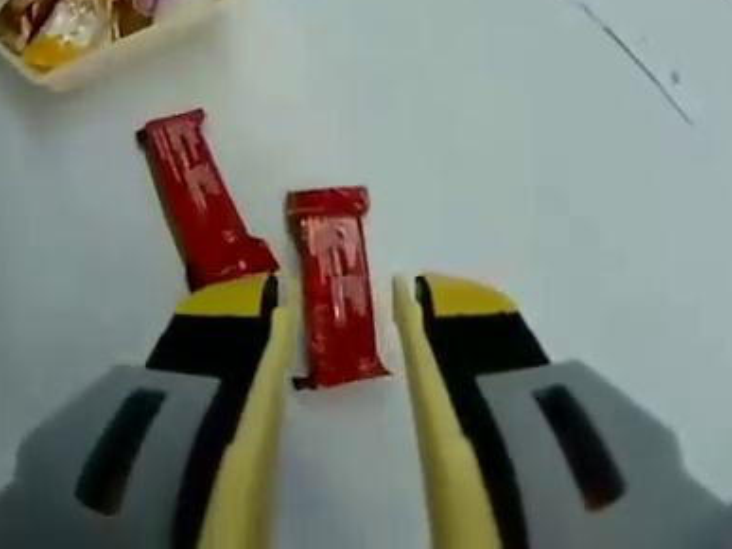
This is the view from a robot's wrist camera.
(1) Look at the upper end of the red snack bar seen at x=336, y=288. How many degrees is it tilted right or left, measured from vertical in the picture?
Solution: Left by 7°.
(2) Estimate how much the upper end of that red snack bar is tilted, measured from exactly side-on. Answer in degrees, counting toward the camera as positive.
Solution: -11
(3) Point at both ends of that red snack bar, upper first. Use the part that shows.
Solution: x=325, y=189 and x=348, y=385
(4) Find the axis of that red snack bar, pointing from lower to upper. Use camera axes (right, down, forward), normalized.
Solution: [-0.14, -0.97, 0.21]
